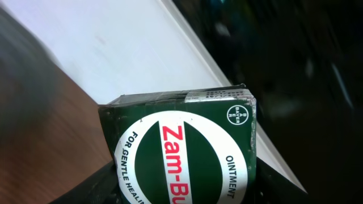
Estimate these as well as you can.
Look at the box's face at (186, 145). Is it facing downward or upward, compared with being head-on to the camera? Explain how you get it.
Normal (right, down, forward): (-0.11, 0.21, -0.97)
Result: Down
